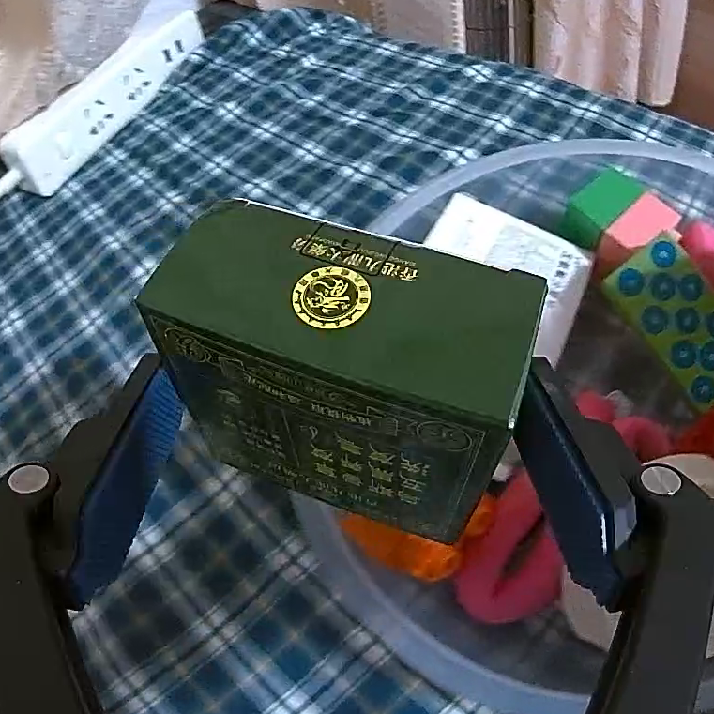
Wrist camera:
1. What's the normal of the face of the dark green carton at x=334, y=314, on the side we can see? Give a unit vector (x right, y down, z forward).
x=-0.03, y=-0.46, z=-0.89
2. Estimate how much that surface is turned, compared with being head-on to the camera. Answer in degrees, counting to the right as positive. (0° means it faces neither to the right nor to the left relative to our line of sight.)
-4
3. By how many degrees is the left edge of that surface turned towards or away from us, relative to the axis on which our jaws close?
4° away from us
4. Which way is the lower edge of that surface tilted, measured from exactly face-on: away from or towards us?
Towards us
